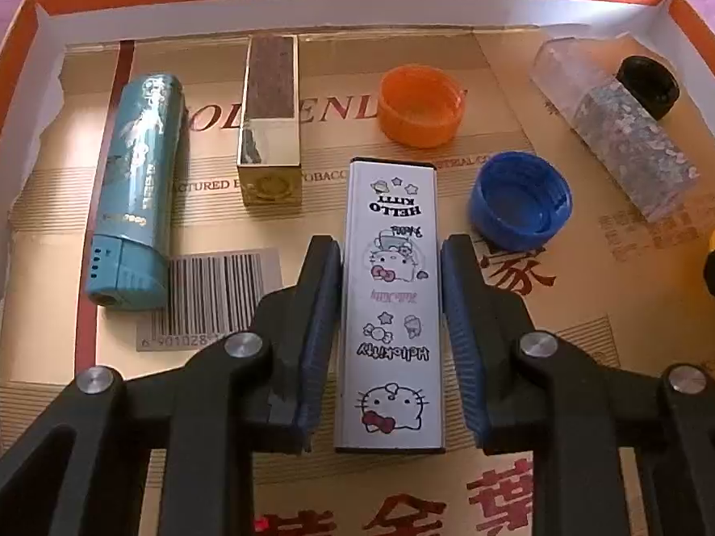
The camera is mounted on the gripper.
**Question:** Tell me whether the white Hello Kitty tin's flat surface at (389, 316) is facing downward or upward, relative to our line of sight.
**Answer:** Upward

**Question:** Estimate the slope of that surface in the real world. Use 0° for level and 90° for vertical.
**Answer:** 4 deg

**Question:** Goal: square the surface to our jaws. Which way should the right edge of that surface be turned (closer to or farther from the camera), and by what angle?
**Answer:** Turn it closer to the camera by 8 deg

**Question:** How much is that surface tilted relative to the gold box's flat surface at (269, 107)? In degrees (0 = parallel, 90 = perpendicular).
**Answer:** 4 deg

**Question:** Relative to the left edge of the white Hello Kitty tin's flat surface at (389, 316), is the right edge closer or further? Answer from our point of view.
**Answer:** Further

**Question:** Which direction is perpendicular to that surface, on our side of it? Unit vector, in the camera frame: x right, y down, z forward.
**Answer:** x=0.08, y=-0.36, z=-0.93

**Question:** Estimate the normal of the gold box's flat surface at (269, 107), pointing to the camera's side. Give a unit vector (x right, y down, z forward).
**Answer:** x=0.08, y=-0.43, z=-0.90

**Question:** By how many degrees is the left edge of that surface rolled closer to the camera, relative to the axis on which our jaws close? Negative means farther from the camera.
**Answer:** 7

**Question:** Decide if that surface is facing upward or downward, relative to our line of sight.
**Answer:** Upward

